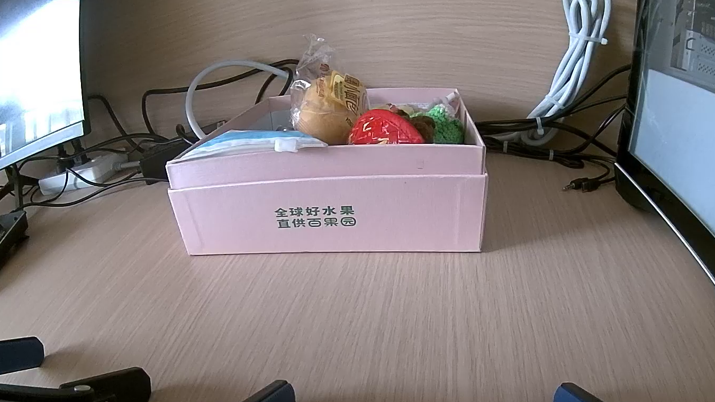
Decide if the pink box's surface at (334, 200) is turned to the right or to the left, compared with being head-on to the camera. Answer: Left.
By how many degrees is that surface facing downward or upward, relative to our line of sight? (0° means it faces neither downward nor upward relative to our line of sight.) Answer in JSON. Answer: {"direction": "down", "degrees": 25}
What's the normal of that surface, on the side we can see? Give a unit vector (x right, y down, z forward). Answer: (-0.15, 0.42, -0.90)
